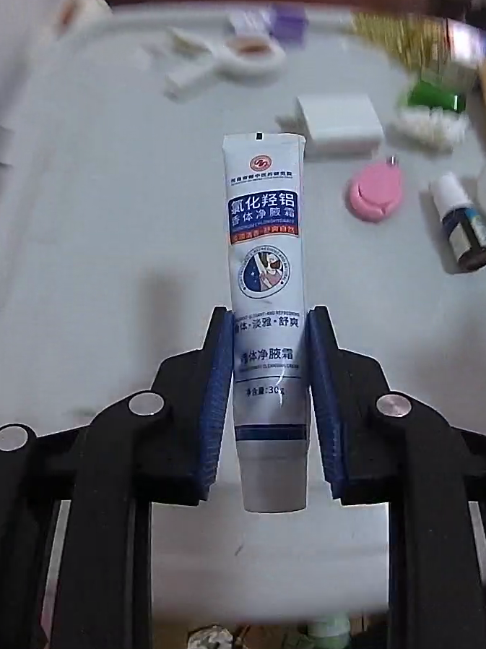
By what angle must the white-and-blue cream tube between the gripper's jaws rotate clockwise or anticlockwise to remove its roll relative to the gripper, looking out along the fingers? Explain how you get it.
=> Ends: upper (263, 133); lower (274, 511)
Axis, lower to upper (right, down, forward): (-0.02, -1.00, -0.02)
Fingers: (0.05, -0.49, 0.87)
Result: turn it clockwise by 2 deg
